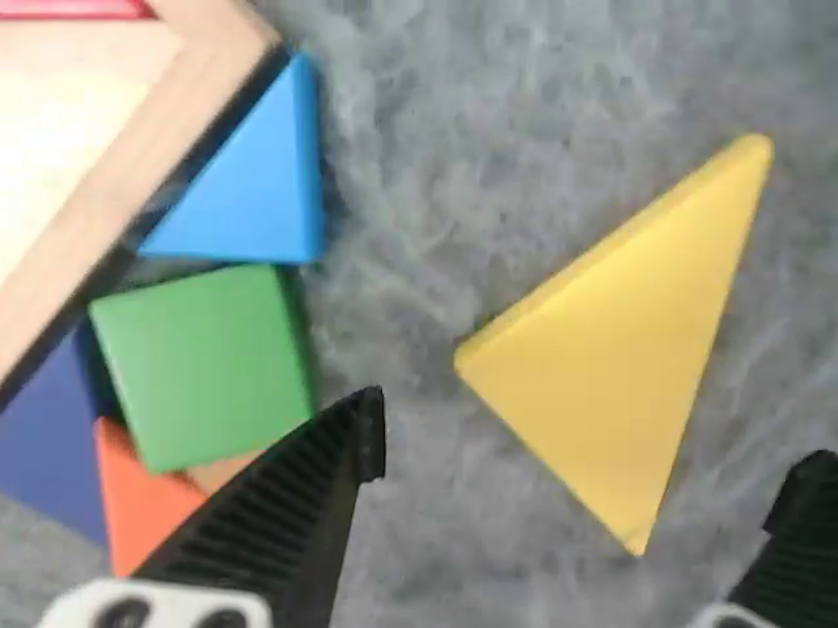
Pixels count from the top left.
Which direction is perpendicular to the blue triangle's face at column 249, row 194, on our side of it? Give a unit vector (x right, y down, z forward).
[-0.04, 0.40, -0.92]
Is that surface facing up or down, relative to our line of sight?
down
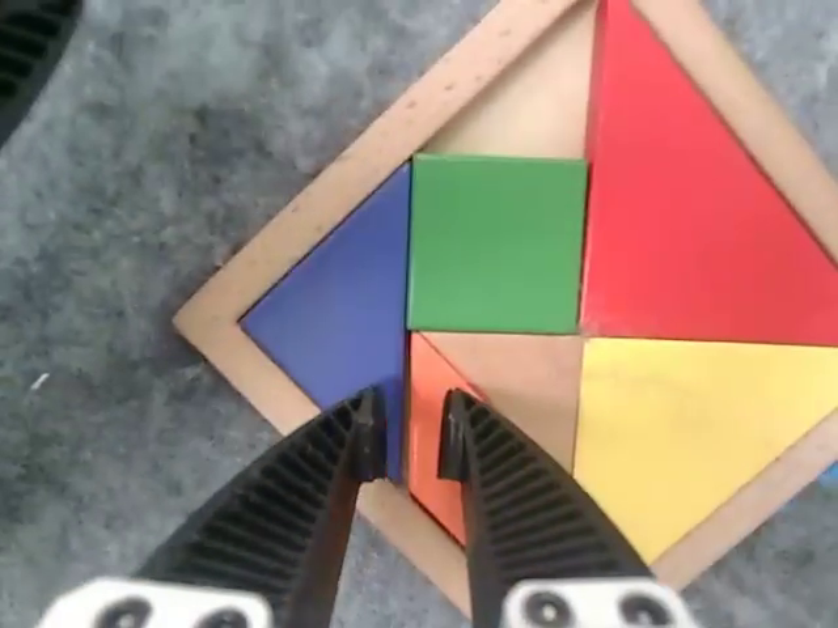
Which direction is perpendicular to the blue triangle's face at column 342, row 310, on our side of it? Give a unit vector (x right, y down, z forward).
[0.04, 0.13, -0.99]
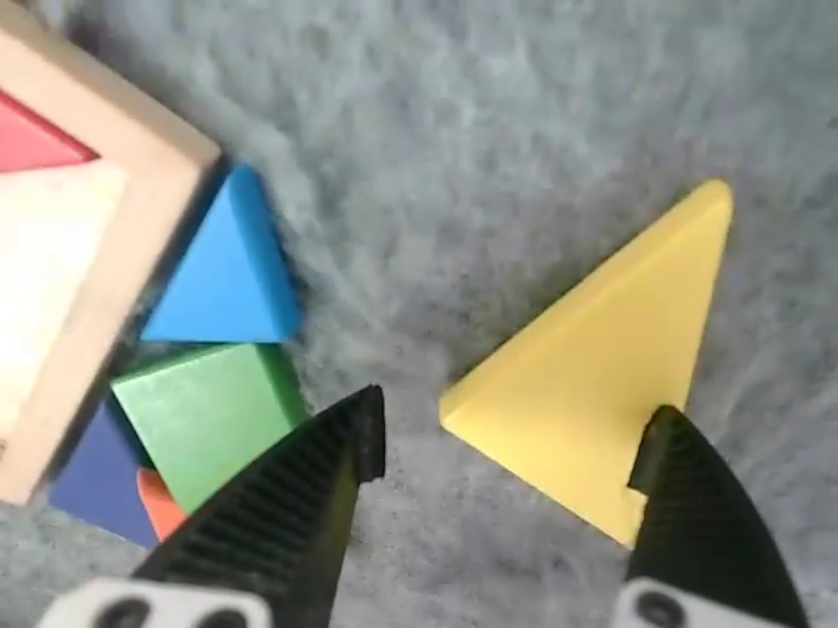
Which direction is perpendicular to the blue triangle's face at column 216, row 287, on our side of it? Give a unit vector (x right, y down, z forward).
[-0.17, 0.53, -0.83]
